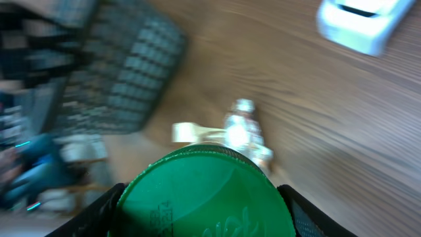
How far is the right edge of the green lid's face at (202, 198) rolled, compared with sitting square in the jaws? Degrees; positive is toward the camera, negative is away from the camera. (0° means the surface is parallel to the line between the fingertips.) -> 2
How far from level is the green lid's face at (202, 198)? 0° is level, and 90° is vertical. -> 38 deg.
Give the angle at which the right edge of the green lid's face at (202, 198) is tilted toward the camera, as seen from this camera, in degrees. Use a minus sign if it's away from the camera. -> 4
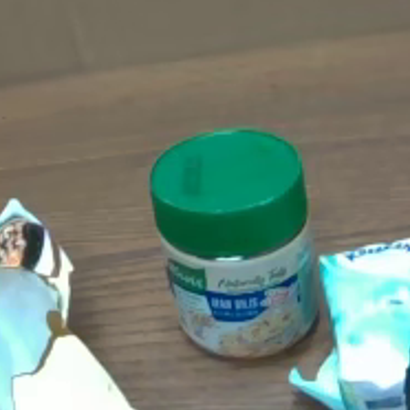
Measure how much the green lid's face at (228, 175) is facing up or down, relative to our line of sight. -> Up by 55 deg.
